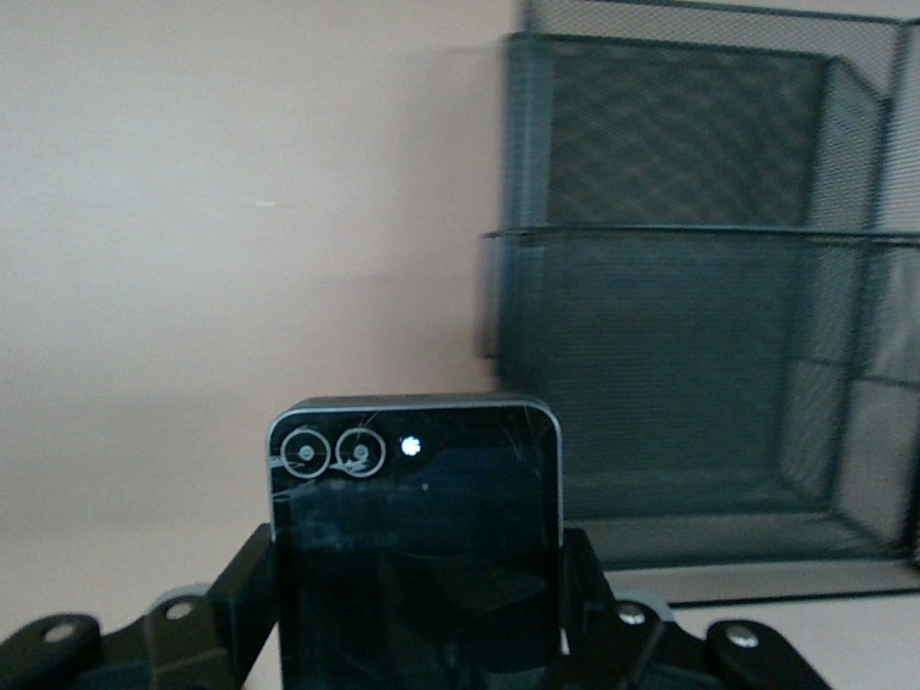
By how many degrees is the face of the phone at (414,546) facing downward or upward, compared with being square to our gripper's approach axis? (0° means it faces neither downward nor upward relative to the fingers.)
0 degrees
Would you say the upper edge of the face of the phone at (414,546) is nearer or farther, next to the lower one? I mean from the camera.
nearer
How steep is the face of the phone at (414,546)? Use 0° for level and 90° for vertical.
4 degrees
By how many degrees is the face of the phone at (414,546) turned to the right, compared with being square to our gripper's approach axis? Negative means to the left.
3
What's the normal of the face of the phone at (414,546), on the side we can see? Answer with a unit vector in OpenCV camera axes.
(0.05, 0.11, -0.99)
